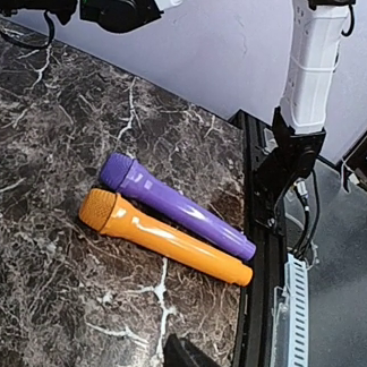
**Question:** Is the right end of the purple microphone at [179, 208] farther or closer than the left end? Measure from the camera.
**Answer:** Farther.

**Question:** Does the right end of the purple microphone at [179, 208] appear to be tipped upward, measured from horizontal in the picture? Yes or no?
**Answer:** No.

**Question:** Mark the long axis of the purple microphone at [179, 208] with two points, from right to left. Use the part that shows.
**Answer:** [254, 253] and [104, 164]

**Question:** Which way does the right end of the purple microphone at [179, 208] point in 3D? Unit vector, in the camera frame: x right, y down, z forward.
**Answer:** (0.83, 0.49, 0.27)

